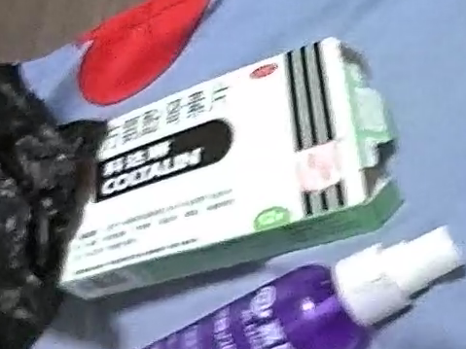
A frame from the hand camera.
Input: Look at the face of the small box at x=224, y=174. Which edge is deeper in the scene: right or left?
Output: the left edge
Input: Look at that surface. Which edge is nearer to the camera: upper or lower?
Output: the lower edge
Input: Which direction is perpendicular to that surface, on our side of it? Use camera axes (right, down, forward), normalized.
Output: x=-0.44, y=-0.43, z=-0.79
